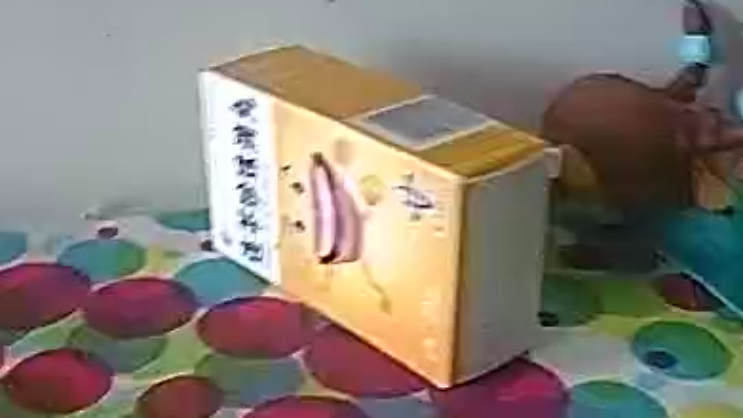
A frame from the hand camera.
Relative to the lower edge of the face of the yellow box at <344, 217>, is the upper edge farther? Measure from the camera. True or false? False.
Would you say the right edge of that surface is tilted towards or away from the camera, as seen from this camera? Towards the camera.
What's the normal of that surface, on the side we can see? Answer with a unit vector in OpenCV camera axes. x=-0.73, y=0.29, z=-0.62
